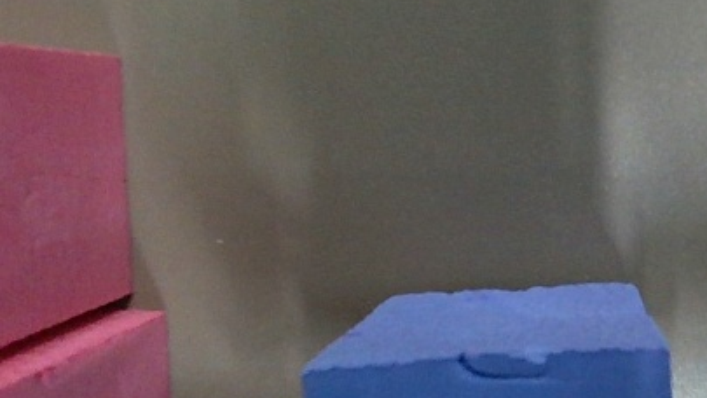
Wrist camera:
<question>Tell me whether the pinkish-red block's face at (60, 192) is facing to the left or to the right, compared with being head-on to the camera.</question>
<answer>right</answer>
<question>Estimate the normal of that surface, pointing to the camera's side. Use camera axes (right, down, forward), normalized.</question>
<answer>x=0.96, y=-0.01, z=-0.29</answer>
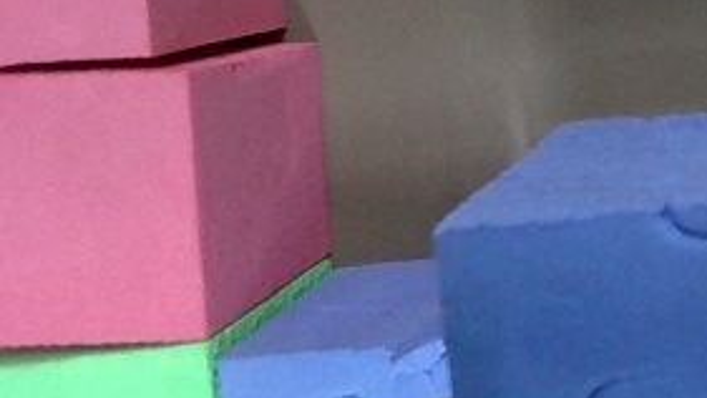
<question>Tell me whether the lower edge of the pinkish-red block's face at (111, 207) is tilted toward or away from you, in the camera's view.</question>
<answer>away</answer>
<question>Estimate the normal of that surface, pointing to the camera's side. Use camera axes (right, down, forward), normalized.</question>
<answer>x=-0.36, y=0.25, z=-0.90</answer>
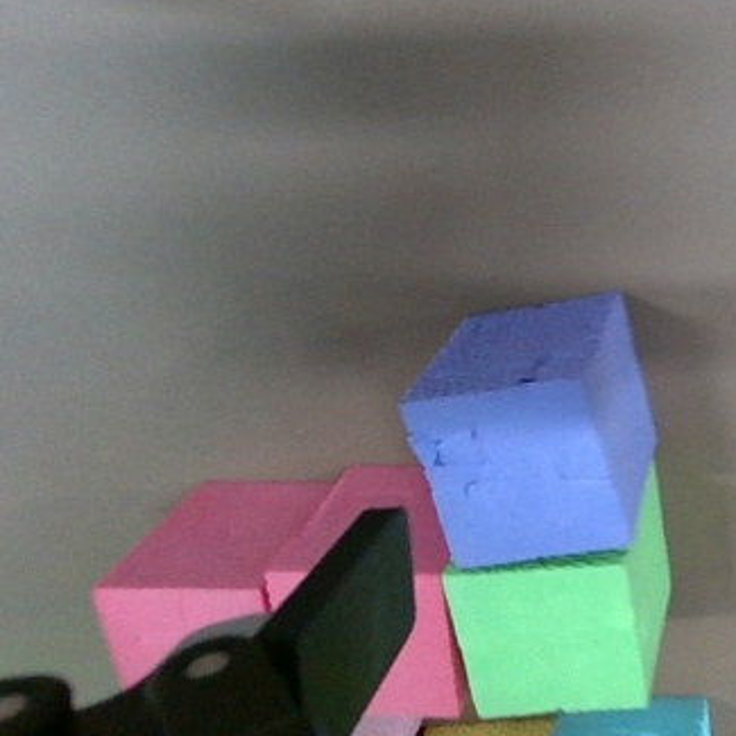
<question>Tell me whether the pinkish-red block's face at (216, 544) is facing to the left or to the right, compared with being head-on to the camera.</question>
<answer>left</answer>
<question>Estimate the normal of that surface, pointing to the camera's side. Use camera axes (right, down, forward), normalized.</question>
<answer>x=-0.19, y=-0.89, z=-0.41</answer>
